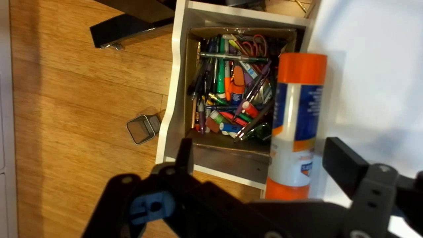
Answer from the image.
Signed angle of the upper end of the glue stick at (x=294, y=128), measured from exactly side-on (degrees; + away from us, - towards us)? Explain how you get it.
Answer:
Ends: upper (x=301, y=52); lower (x=286, y=203)
Axis, lower to upper (right, down, forward): x=0.02, y=-0.98, z=-0.22
Result: -15
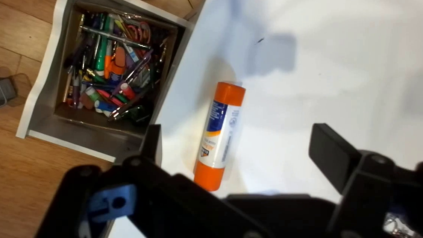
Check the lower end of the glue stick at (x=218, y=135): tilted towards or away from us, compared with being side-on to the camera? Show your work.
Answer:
Ends: lower (x=204, y=189); upper (x=231, y=83)
Axis, upper to lower (right, down, forward): x=-0.23, y=0.95, z=0.21
Result: Away from us
